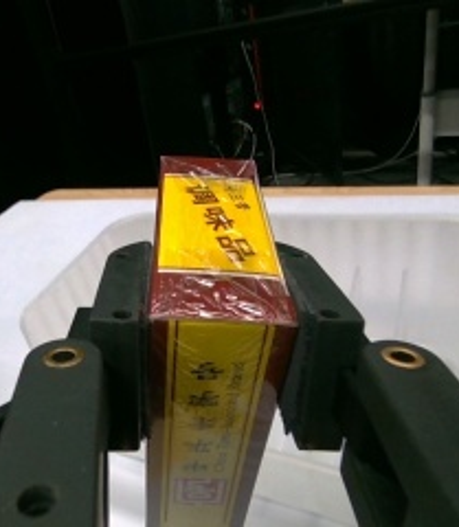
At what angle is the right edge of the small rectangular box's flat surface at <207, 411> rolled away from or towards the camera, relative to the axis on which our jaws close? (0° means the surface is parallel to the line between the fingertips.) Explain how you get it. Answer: Normal (right, down, forward): [0.14, 0.54, -0.83]
Line between the fingertips: [0.99, 0.01, 0.14]
Result: Away by 1°
